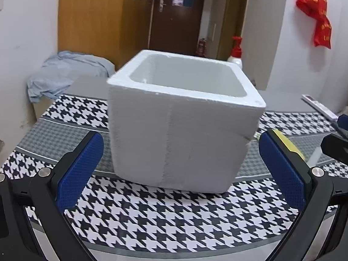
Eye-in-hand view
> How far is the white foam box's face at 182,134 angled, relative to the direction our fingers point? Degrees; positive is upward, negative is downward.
-5
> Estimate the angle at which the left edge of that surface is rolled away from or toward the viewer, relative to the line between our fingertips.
away by 4 degrees
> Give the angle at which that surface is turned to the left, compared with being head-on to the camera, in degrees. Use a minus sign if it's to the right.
3
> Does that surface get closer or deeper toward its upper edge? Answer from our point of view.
closer
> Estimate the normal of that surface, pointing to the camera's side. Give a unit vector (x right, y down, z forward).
(-0.09, 0.59, -0.80)
